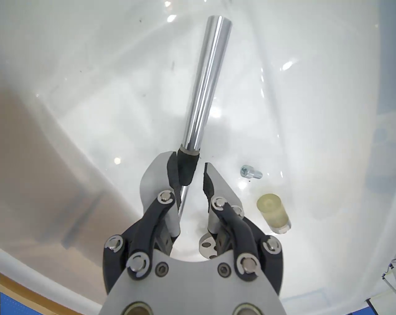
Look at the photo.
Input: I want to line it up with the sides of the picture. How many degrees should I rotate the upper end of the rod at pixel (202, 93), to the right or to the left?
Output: Turn it 13° to the left
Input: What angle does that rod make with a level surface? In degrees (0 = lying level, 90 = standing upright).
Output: 7°
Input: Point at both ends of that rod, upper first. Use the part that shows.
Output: (220, 15) and (190, 151)
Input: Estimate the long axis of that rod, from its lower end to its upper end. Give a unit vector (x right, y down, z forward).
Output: [0.23, -0.92, -0.32]
